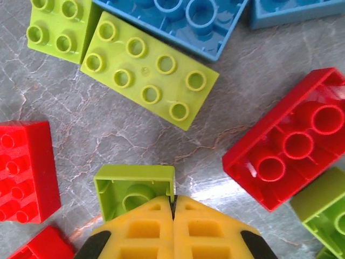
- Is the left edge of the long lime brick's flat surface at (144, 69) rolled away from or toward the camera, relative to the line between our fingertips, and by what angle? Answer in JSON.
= {"direction": "away", "degrees": 10}
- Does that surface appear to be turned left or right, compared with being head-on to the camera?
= Left.
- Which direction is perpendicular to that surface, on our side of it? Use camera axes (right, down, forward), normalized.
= [-0.19, 0.21, -0.96]
